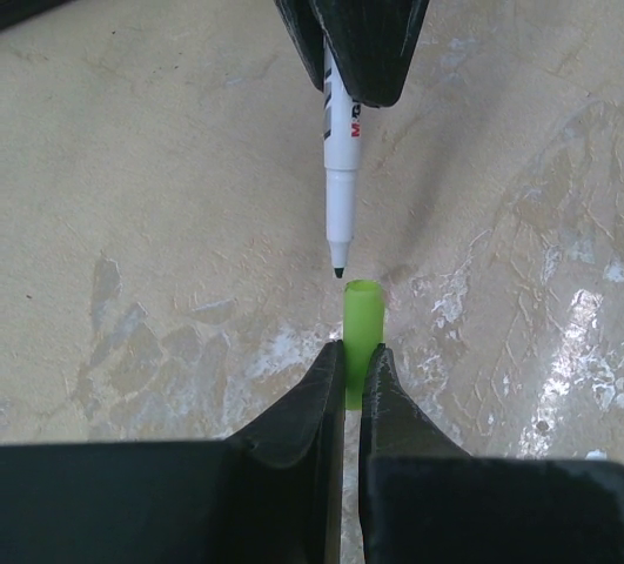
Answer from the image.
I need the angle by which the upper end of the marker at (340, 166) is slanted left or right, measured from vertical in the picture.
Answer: 1° left
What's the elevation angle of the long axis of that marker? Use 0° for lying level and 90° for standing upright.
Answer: 39°
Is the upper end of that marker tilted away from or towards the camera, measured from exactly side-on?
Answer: towards
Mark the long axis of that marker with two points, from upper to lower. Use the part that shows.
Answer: (338, 40) and (342, 277)
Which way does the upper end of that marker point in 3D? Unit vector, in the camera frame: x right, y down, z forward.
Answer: (-0.04, -0.91, -0.42)
